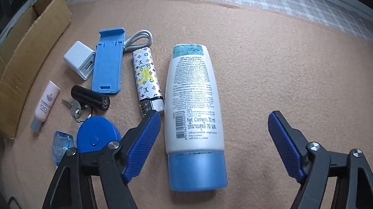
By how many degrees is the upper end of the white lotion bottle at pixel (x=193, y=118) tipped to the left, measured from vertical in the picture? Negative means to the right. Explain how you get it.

Ends: upper (x=190, y=44); lower (x=199, y=191)
Result: 3

